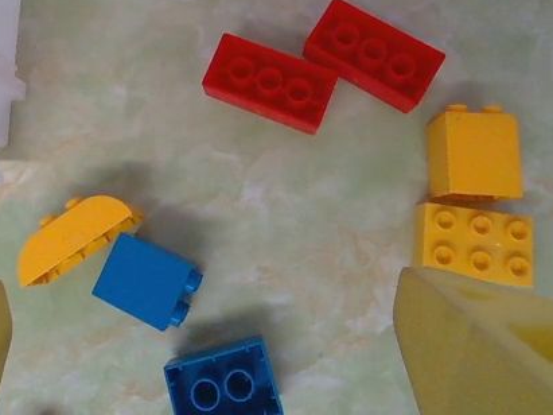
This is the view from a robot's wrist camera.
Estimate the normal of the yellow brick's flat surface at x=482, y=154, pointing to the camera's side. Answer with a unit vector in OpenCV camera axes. (0.02, -0.05, -1.00)
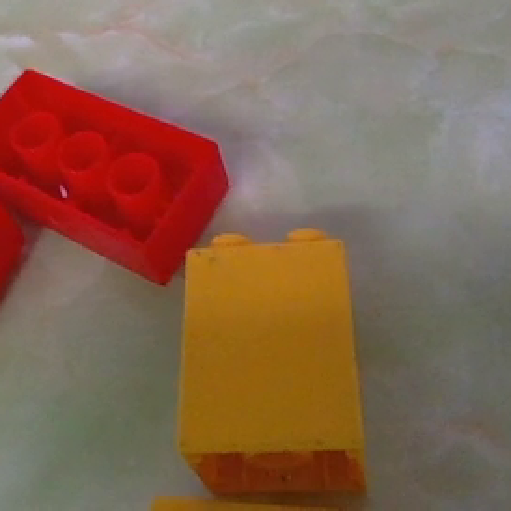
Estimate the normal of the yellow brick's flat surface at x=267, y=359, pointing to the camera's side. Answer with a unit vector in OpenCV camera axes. (-0.15, -0.44, -0.88)
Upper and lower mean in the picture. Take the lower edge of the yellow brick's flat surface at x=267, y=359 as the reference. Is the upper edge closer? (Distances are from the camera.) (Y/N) N
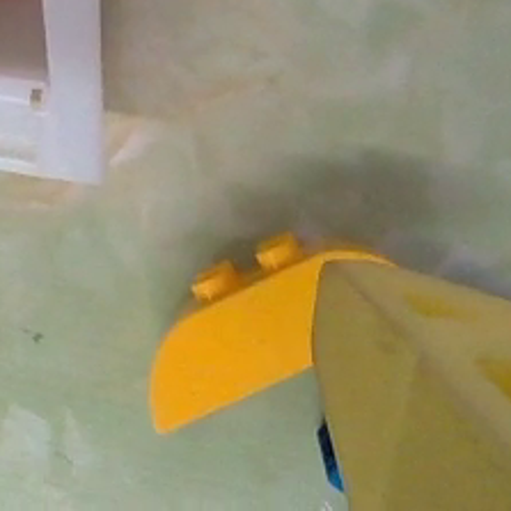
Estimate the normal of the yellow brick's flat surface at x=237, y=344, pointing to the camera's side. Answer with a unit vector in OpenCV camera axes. (-0.01, 0.12, -0.99)
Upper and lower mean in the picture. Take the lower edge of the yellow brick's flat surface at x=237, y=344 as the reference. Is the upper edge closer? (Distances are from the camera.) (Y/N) Y
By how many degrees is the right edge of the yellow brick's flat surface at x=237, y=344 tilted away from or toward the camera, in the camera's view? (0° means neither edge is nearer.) Toward by 2 deg
